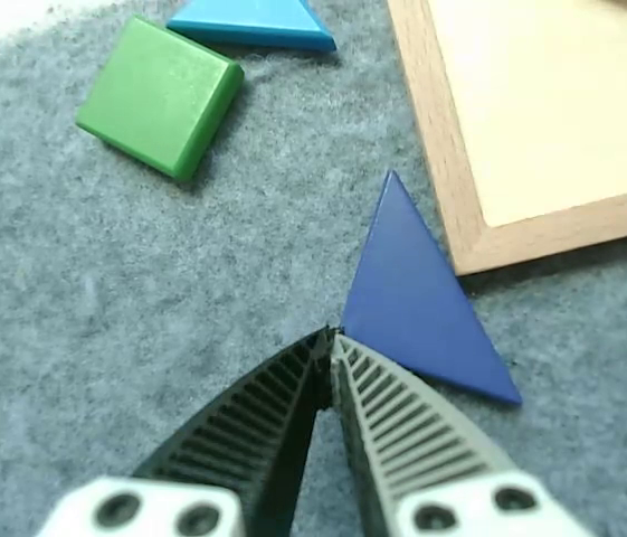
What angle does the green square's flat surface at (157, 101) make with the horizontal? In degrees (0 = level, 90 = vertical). 1°
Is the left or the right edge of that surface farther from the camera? Left
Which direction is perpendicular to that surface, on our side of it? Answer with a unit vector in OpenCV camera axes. [-0.20, -0.04, -0.98]
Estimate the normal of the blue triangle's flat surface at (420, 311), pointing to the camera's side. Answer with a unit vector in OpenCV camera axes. [-0.22, -0.09, -0.97]
